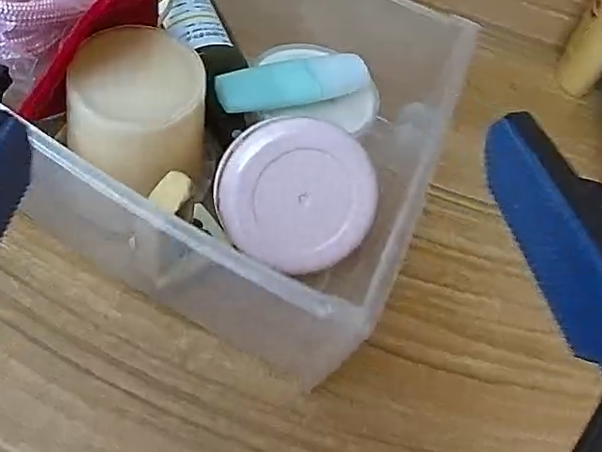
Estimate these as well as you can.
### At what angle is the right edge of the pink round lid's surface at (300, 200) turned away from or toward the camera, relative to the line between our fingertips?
10 degrees away.

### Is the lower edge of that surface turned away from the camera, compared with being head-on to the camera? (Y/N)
Y

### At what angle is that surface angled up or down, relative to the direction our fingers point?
29 degrees up.

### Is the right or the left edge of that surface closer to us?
Left.

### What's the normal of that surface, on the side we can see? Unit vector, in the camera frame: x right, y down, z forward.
x=0.25, y=0.18, z=-0.95

